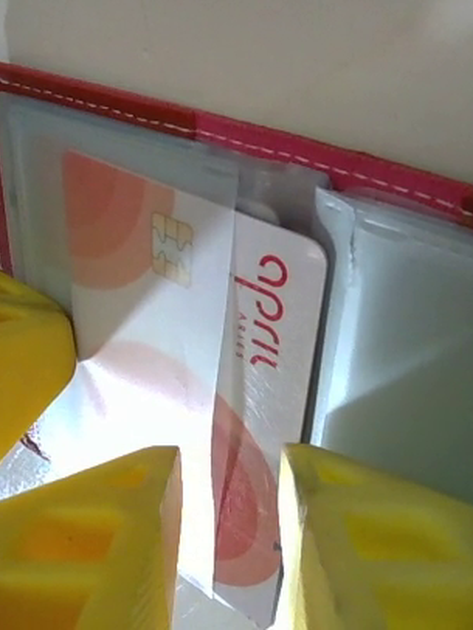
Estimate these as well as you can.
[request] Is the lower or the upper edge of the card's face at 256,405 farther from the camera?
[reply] Lower
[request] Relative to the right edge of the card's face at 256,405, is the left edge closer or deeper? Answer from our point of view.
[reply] Deeper
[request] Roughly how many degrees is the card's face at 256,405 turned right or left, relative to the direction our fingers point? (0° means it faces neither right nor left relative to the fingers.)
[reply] Left by 36°
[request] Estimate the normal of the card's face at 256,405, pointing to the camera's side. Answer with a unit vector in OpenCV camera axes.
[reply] [-0.58, 0.39, -0.71]
